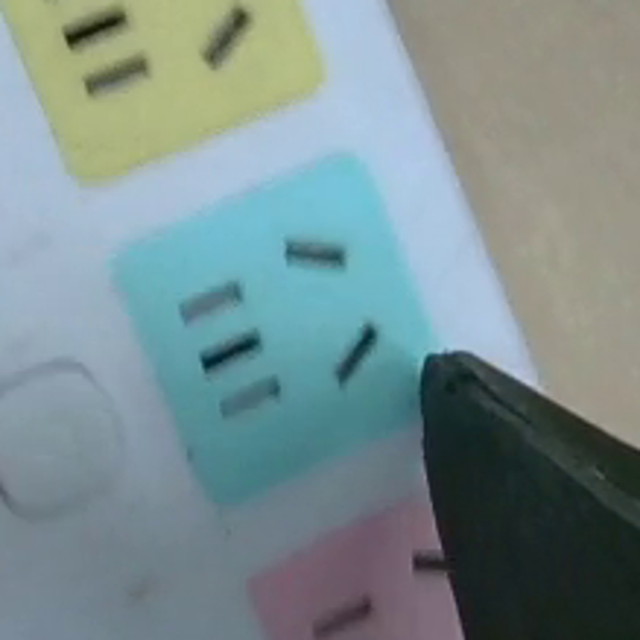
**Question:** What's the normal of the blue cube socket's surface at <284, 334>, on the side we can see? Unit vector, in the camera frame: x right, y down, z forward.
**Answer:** (0.30, 0.10, -0.95)

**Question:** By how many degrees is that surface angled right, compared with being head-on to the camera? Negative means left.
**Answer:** 16

